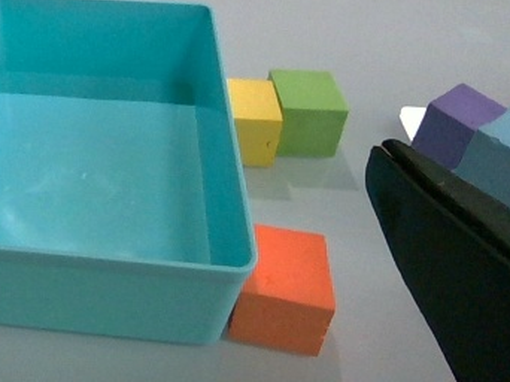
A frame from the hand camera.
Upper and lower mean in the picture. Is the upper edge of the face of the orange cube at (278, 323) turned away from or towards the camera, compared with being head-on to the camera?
towards the camera

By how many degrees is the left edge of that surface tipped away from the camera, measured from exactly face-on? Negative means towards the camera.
-1

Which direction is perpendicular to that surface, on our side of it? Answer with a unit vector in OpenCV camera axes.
[0.01, 0.74, -0.68]

